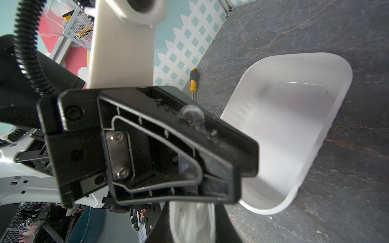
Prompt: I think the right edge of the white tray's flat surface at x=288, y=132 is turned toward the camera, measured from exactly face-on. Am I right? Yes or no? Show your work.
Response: Normal (right, down, forward): [-0.68, -0.39, -0.62]
Result: Yes.

